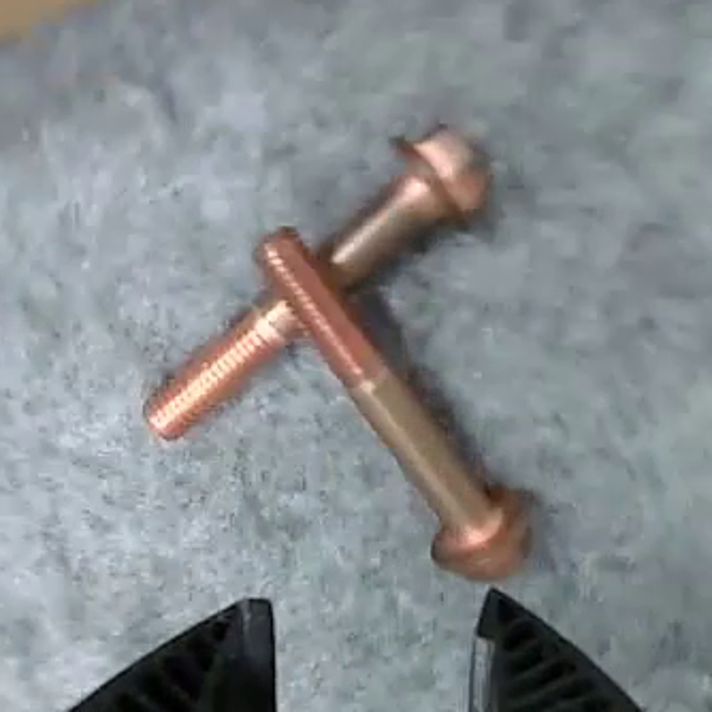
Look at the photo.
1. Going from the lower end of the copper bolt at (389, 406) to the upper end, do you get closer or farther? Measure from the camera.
Closer
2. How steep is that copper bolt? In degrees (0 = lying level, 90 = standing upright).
2 deg
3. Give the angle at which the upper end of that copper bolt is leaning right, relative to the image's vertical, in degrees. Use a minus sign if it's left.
-36
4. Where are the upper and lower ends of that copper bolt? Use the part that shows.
(267, 237) and (510, 575)
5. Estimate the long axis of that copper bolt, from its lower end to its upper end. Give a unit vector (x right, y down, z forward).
[-0.58, -0.80, -0.16]
